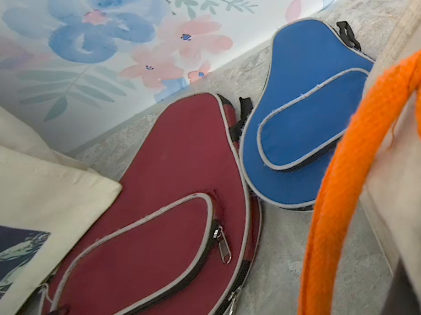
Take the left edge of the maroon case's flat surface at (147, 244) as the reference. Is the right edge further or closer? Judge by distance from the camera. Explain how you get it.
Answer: Normal (right, down, forward): (-0.59, -0.51, -0.63)
Result: closer
